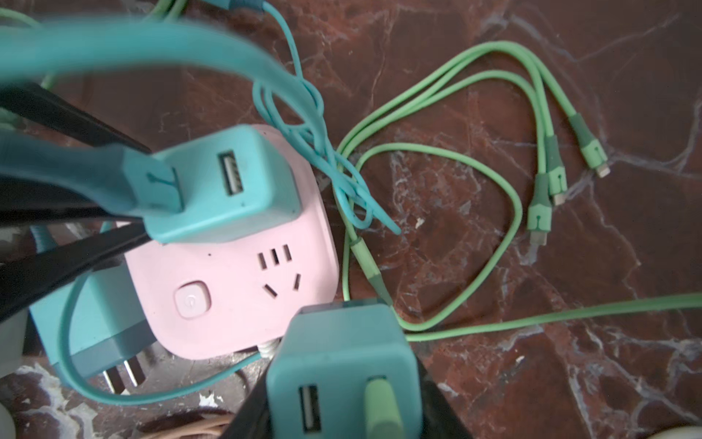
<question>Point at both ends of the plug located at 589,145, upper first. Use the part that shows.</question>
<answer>573,114 and 605,176</answer>
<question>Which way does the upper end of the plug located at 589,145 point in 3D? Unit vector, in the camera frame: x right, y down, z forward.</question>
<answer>[-0.50, -0.86, -0.04]</answer>
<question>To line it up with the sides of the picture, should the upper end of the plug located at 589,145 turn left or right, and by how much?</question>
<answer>turn it 27 deg right</answer>
